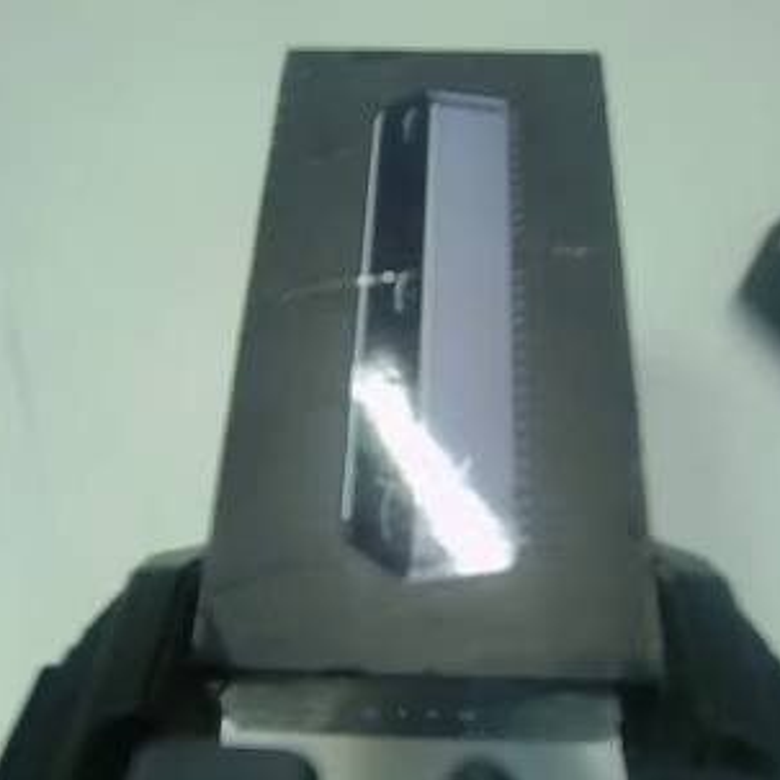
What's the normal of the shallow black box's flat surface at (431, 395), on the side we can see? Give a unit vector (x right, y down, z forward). [-0.07, -0.61, -0.79]
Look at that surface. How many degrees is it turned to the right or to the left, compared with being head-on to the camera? left by 2°
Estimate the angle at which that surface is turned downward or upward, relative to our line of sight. up by 37°
